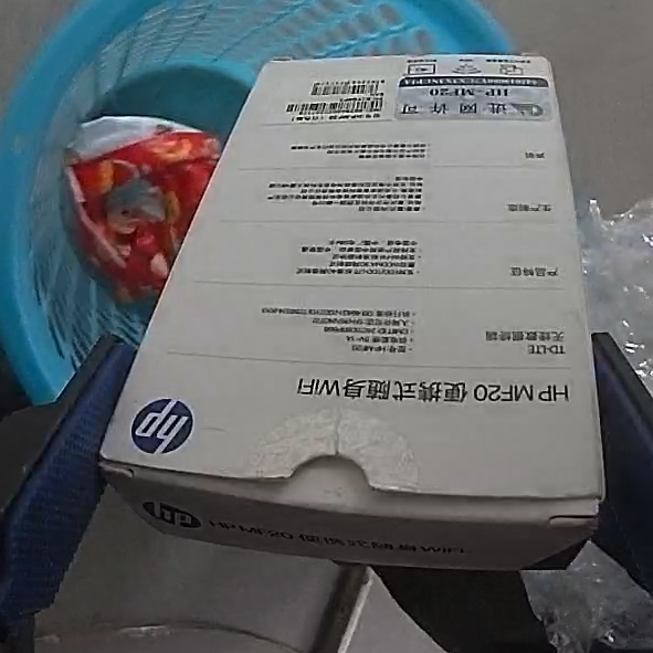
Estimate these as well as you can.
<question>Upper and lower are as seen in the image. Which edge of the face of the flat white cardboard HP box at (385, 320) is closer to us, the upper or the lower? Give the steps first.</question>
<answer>Normal (right, down, forward): [-0.10, -0.56, -0.82]
Result: lower</answer>
